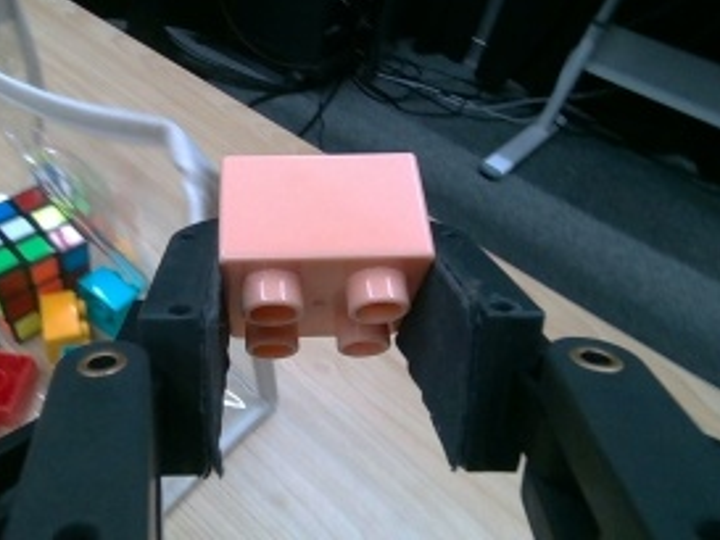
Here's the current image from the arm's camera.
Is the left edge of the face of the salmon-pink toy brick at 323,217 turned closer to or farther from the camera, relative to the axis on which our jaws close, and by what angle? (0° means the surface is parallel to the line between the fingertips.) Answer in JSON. {"direction": "none", "degrees": 0}
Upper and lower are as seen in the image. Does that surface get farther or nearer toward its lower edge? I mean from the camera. Nearer.
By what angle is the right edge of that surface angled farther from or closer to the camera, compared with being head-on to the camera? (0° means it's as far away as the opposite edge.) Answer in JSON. {"direction": "farther", "degrees": 6}
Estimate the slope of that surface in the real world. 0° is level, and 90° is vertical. 16 degrees.
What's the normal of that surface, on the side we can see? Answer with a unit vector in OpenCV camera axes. [0.15, -0.46, -0.87]
